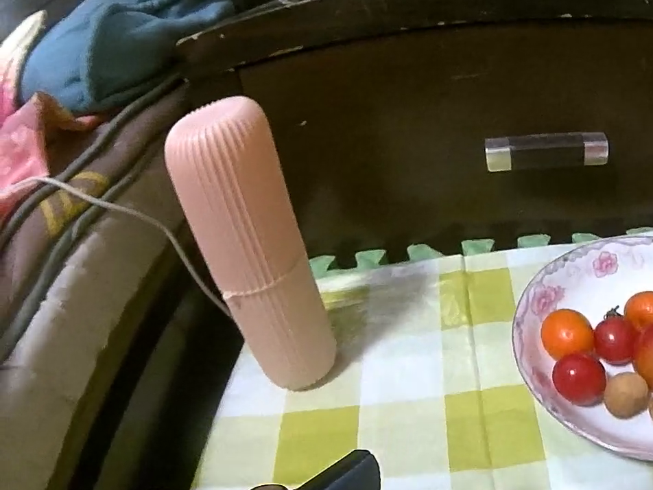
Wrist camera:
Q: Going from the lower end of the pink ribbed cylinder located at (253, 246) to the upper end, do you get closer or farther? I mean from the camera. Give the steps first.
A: Ends: upper (210, 104); lower (310, 385)
Axis, lower to upper (right, down, forward): (-0.24, -0.82, -0.53)
Result: Closer
